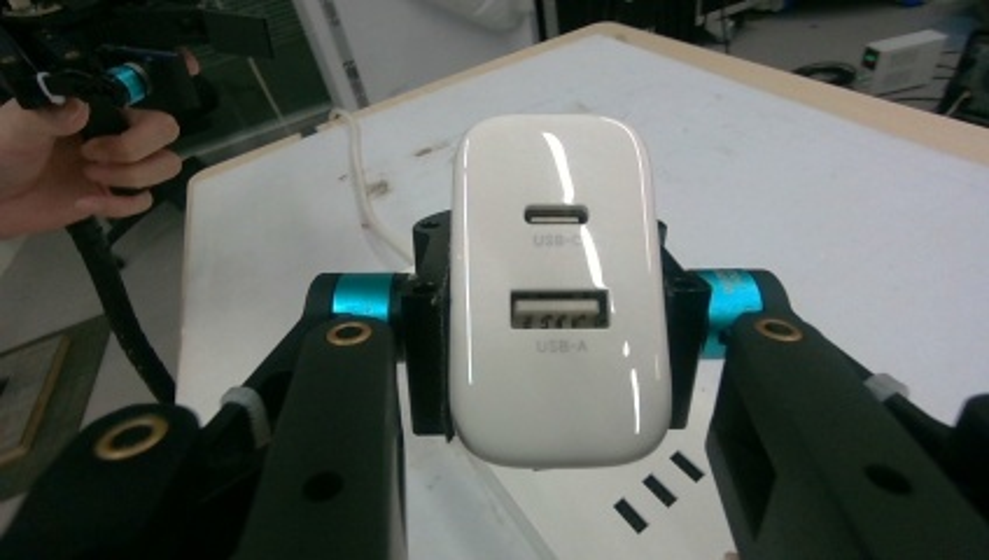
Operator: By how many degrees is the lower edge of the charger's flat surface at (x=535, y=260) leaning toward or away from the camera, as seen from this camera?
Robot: toward by 14 degrees
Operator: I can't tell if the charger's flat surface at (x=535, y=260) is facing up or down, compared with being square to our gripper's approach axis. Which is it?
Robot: up
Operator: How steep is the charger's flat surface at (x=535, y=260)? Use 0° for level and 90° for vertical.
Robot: 38 degrees
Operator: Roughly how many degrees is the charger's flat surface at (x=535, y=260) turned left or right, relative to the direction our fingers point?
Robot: left by 1 degree
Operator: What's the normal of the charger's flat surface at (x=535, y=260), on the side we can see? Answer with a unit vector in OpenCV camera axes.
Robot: (-0.01, -0.20, -0.98)
